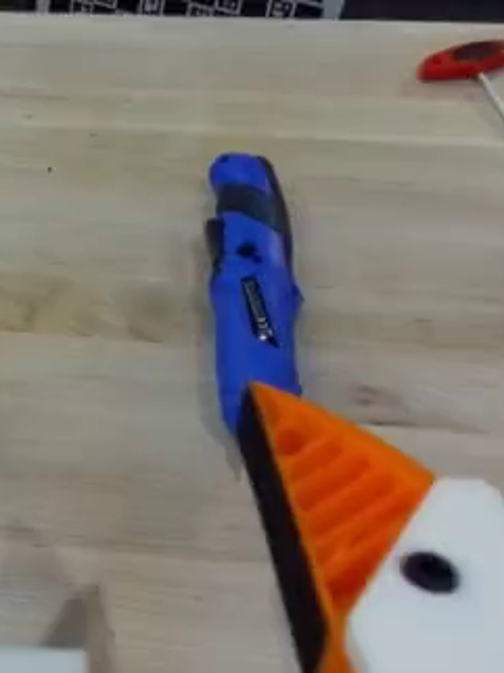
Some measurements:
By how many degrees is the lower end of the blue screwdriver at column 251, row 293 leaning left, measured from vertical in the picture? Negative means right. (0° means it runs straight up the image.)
-3
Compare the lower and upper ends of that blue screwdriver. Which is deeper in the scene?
upper
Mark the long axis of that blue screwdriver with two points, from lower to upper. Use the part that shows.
column 259, row 432 and column 243, row 151
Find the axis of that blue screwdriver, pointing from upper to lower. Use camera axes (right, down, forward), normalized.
[0.05, 0.85, -0.52]
